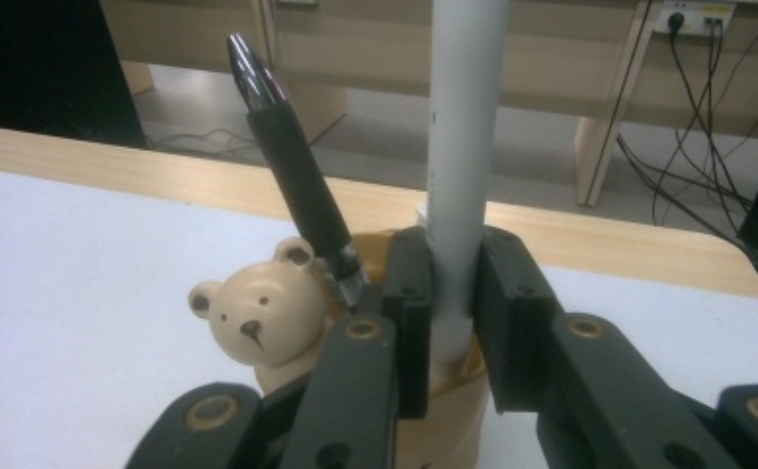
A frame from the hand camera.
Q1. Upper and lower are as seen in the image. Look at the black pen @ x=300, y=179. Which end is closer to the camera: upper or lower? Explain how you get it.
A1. Ends: upper x=232, y=35; lower x=359, y=304
Axis, lower to upper (right, down, forward): x=-0.37, y=-0.87, z=-0.33
Result: upper

